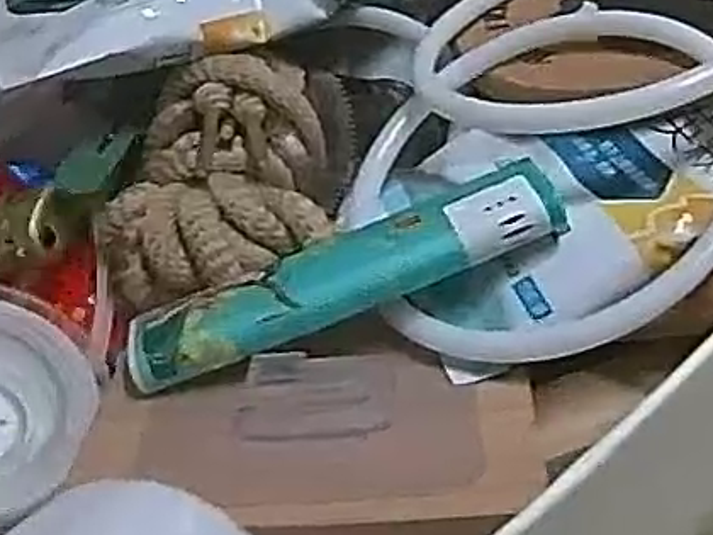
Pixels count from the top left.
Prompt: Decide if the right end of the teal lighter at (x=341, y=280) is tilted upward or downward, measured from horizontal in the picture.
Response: up

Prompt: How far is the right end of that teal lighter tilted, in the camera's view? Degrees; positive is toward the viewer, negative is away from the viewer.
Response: 1

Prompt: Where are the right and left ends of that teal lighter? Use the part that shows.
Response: (x=556, y=186) and (x=123, y=366)

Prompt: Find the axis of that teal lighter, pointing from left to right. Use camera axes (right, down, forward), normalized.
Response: x=0.92, y=-0.39, z=0.00

